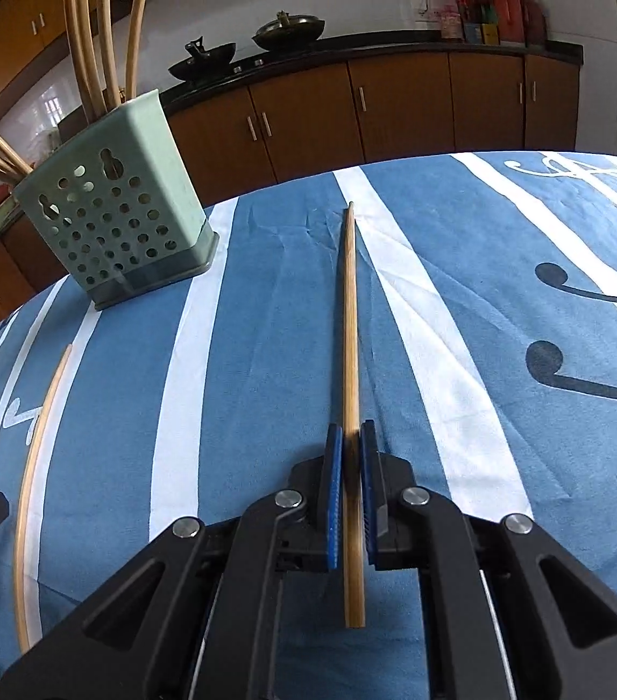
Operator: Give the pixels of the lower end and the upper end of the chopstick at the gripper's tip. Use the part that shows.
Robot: x=353, y=628 and x=349, y=202
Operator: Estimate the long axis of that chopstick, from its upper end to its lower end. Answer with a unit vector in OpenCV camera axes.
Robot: [-0.07, 0.78, -0.62]
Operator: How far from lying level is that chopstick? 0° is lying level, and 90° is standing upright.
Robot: 0°.
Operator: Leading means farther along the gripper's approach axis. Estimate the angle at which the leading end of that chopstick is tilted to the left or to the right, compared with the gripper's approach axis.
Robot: 1° to the left.
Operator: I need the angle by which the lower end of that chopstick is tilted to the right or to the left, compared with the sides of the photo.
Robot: 0°.
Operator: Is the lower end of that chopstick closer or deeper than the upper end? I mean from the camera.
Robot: Closer.
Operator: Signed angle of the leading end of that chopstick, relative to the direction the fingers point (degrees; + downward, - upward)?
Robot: -37
